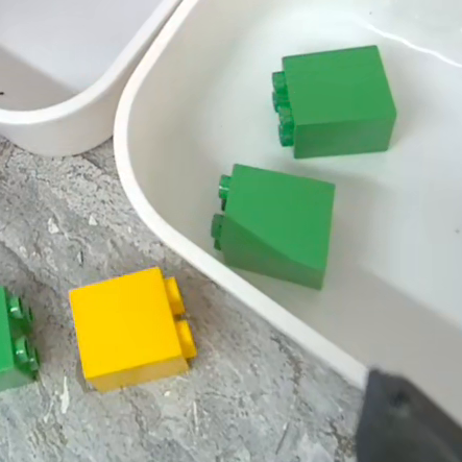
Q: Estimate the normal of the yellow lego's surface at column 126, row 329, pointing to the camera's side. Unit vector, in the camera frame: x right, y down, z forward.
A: [-0.04, -0.31, -0.95]
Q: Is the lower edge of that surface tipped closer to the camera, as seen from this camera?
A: yes
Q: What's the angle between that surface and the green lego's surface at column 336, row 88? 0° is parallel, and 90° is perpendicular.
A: 1°
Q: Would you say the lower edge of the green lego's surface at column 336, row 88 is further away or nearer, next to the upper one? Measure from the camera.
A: nearer
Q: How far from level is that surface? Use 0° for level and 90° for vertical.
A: 1°
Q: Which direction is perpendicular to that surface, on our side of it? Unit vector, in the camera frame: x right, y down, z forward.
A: [-0.04, -0.30, -0.95]
